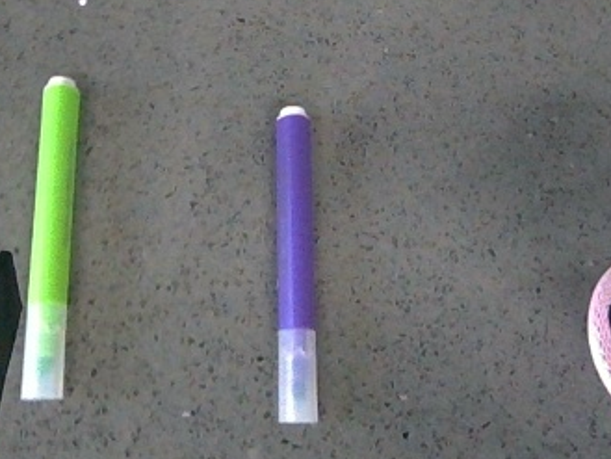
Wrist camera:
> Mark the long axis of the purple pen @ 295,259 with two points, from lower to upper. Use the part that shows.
297,422 and 293,106
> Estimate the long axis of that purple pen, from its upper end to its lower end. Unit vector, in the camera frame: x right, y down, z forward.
[0.01, 0.96, -0.27]
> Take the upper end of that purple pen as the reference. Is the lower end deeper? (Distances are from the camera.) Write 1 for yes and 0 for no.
0
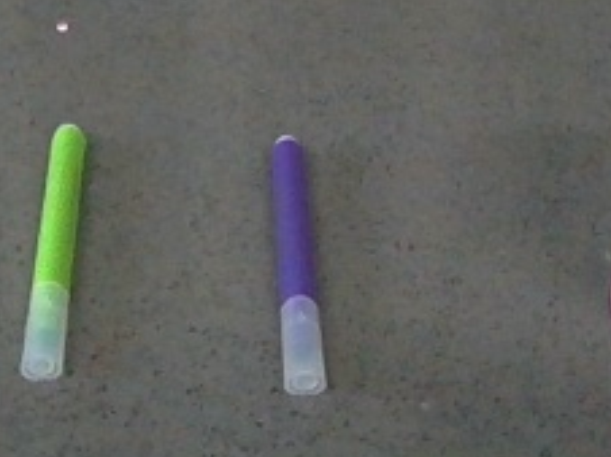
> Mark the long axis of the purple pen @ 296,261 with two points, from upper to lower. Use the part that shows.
285,136 and 306,394
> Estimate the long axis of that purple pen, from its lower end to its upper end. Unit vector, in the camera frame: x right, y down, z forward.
[-0.07, -0.71, 0.71]
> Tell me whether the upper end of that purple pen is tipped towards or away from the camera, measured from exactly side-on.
Away
